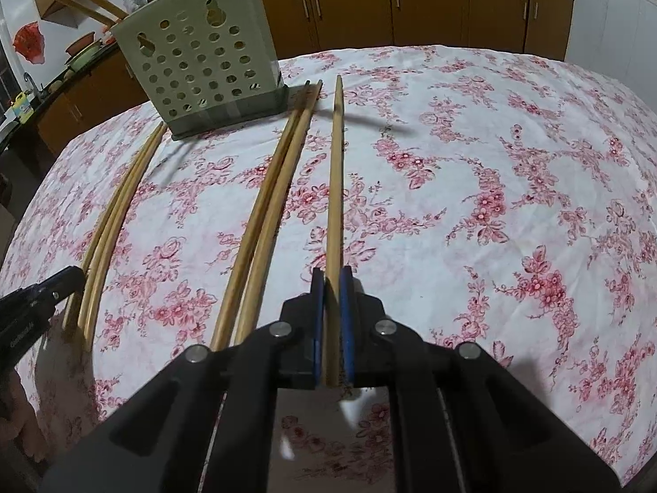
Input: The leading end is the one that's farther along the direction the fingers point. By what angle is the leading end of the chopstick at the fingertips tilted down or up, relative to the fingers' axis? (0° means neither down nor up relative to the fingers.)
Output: Up by 38°
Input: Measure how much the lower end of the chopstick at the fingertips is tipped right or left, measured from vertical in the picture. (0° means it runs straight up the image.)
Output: Left by 2°
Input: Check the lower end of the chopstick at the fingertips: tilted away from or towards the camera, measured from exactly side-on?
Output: Towards
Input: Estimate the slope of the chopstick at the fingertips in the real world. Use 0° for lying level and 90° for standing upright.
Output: 0°
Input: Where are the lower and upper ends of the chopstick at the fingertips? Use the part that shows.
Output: (329, 387) and (339, 75)
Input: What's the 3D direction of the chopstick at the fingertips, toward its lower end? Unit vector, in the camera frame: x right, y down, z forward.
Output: x=-0.04, y=0.87, z=-0.49
